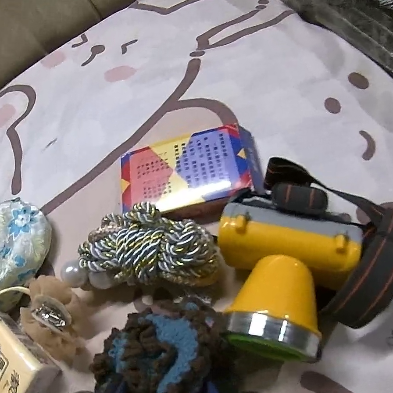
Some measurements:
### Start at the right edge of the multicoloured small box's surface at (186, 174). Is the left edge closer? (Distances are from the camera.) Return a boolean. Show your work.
Normal (right, down, forward): [-0.26, -0.47, -0.84]
Result: false

